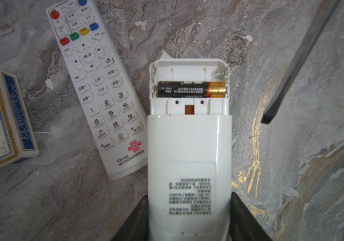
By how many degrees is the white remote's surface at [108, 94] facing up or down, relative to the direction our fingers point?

Up by 35°.

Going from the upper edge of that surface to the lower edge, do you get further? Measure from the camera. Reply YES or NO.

NO

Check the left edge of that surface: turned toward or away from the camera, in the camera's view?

Away.

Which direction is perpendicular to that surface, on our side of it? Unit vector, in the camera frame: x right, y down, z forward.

(-0.15, -0.18, -0.97)

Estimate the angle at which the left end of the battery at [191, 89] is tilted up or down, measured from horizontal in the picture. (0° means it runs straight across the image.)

0°.

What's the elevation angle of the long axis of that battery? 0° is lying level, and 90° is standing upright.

0°.

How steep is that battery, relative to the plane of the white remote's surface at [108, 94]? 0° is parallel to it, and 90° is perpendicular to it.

2°.

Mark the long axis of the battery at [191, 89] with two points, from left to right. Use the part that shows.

[157, 90] and [226, 89]

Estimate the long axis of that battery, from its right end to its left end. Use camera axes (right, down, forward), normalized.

(-0.99, 0.01, 0.12)

